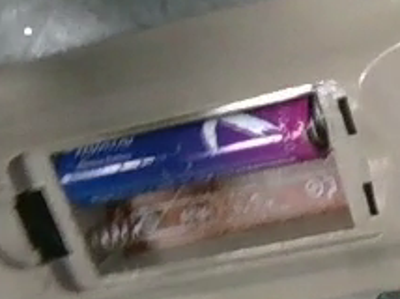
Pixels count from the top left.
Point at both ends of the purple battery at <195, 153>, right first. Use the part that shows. <323, 127> and <57, 181>
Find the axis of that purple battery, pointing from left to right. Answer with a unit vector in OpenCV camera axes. [0.87, -0.20, -0.45]
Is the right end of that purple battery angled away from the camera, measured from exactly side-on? No
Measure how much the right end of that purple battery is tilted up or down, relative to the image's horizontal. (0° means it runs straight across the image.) 12 deg up
